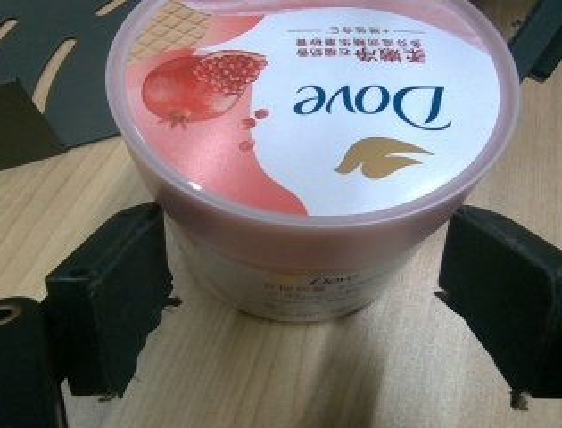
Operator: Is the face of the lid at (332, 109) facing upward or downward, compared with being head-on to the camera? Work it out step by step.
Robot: Normal (right, down, forward): [0.01, -0.45, -0.89]
Result: upward
